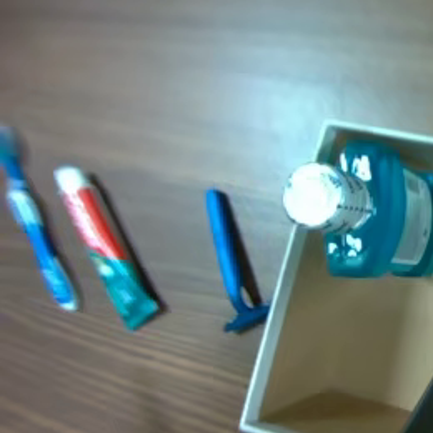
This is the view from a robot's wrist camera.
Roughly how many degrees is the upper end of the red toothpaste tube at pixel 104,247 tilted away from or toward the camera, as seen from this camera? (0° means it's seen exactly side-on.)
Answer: 21° away from the camera
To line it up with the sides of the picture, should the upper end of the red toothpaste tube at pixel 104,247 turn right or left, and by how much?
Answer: turn it 27° right
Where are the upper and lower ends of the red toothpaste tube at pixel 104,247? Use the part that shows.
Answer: 63,166 and 143,325
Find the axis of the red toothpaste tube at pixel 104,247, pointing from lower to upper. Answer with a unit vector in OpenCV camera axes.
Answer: x=-0.42, y=-0.85, z=0.33
